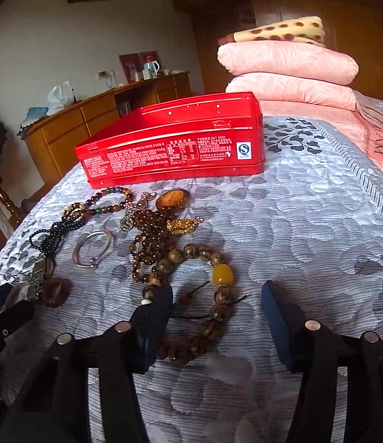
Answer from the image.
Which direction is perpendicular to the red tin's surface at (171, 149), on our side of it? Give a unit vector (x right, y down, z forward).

(-0.19, 0.66, -0.72)

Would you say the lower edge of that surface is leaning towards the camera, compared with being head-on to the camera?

No

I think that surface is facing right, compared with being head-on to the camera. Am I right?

No

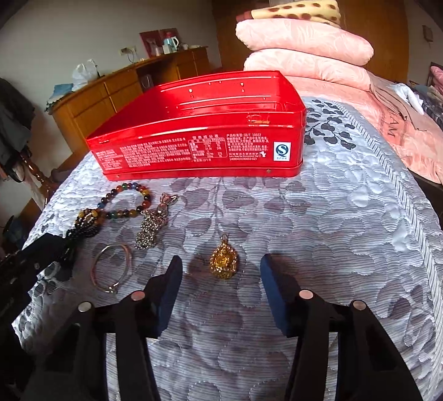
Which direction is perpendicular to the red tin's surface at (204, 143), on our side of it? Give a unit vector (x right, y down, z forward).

(-0.16, 0.73, -0.66)

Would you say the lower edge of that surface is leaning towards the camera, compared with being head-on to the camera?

No

